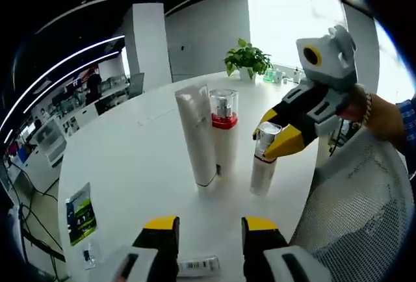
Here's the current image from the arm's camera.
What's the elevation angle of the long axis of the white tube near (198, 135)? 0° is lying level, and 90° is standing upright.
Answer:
88 deg
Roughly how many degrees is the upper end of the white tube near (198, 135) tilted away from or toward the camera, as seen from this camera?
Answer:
37 deg toward the camera
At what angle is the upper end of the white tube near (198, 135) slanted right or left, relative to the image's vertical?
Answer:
10 deg left
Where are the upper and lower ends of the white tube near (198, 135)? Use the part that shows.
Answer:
(190, 85) and (207, 186)
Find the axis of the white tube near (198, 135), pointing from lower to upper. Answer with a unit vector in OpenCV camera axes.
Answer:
x=-0.11, y=-0.82, z=-0.56
